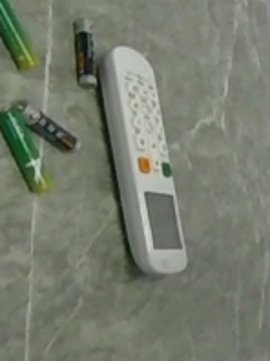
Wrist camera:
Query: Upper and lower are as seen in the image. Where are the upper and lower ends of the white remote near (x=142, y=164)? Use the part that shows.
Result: (x=122, y=47) and (x=163, y=274)
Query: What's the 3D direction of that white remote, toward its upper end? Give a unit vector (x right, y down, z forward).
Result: (-0.15, -0.98, 0.14)
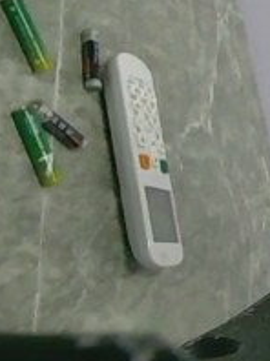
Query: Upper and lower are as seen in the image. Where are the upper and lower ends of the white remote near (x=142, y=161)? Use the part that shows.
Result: (x=123, y=53) and (x=160, y=268)
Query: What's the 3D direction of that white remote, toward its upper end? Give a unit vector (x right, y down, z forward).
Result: (-0.16, -0.97, 0.16)
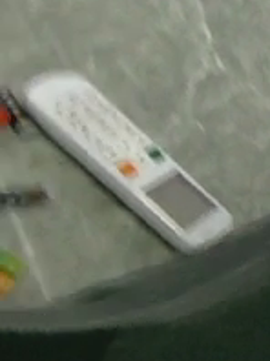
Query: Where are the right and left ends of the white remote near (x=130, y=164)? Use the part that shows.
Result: (x=216, y=243) and (x=35, y=77)
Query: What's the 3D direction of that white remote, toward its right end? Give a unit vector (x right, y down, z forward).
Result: (0.68, 0.72, -0.15)
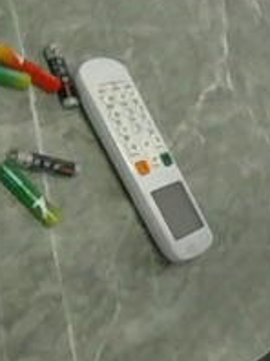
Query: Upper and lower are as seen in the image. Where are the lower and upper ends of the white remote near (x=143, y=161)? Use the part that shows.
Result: (x=192, y=257) and (x=91, y=59)
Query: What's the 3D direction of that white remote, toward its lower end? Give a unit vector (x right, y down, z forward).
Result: (0.43, 0.90, -0.04)
